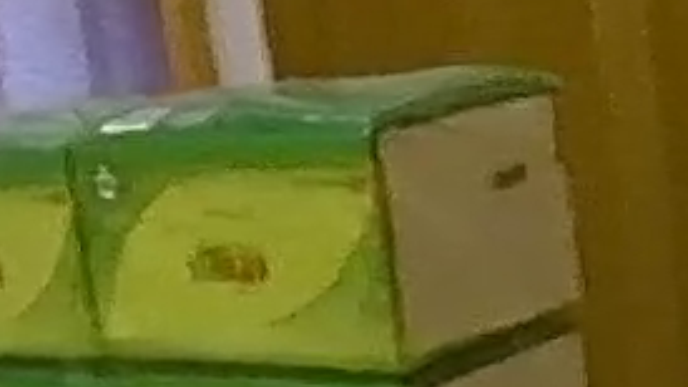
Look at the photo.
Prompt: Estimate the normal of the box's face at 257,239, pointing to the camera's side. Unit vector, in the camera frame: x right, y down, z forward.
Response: [-0.65, 0.17, -0.74]

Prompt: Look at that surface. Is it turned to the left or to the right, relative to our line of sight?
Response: left

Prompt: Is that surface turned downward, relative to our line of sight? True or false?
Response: true

